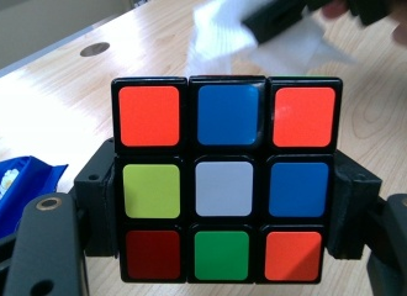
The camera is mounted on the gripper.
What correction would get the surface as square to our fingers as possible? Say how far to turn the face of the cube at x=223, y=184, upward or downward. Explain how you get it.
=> Normal (right, down, forward): (0.01, 0.17, -0.99)
Fingers: (-0.07, -0.30, 0.95)
Result: Turn it downward by 8 degrees
